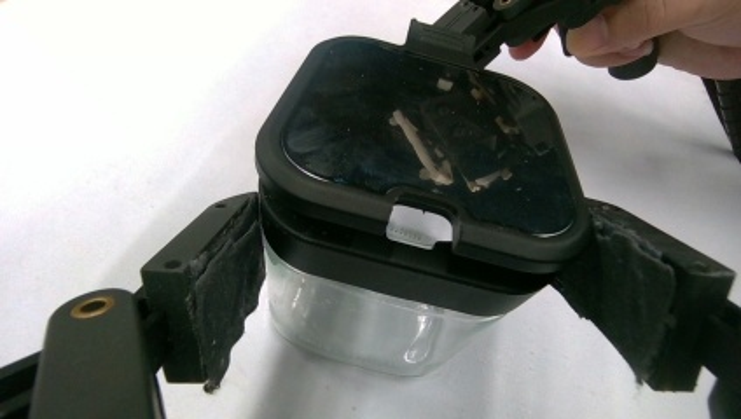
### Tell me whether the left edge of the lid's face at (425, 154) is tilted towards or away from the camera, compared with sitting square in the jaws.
Towards the camera.

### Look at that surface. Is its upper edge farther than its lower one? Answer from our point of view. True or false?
True.

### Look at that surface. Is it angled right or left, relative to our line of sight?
Right.

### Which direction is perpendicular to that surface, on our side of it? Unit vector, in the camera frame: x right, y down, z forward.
x=0.16, y=-0.58, z=-0.80

